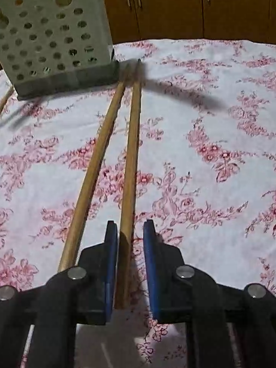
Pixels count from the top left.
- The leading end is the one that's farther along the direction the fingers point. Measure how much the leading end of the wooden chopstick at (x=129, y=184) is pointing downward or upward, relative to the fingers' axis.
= 38° up
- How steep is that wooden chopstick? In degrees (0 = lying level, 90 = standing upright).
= 0°
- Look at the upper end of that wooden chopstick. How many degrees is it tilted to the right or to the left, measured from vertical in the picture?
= 4° right
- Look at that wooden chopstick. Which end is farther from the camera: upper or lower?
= upper
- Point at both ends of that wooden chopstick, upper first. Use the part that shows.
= (x=139, y=59) and (x=120, y=309)
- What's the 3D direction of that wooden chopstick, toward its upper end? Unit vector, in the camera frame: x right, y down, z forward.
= (0.04, -0.82, 0.57)
